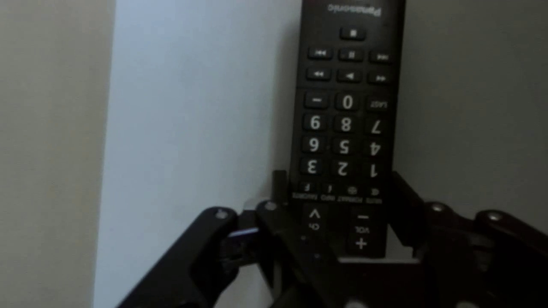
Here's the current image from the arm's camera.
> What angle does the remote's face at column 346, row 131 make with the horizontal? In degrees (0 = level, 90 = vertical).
5 degrees
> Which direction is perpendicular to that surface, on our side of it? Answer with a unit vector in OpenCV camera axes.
(-0.02, -0.04, -1.00)
